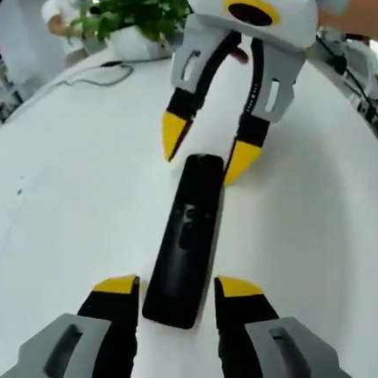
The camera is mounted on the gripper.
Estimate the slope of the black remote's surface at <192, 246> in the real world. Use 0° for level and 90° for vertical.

6 degrees

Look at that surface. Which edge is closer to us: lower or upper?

The lower edge

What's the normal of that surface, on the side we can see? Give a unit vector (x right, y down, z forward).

(0.03, -0.54, -0.84)

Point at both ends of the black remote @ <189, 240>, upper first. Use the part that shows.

<207, 154> and <166, 325>

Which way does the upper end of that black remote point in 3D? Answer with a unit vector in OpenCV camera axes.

(0.21, -0.82, 0.53)

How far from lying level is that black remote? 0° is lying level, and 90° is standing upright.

0 degrees

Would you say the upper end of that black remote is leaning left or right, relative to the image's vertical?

Right

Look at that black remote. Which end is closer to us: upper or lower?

The lower end

